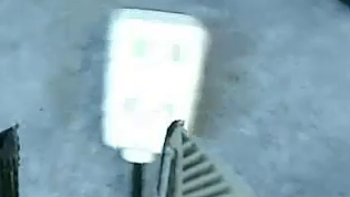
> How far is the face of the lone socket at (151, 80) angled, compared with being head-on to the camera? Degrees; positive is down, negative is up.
25
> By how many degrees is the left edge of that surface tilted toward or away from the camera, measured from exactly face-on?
toward by 2 degrees
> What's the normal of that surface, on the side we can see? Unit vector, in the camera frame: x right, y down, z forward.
(0.07, 0.45, -0.89)
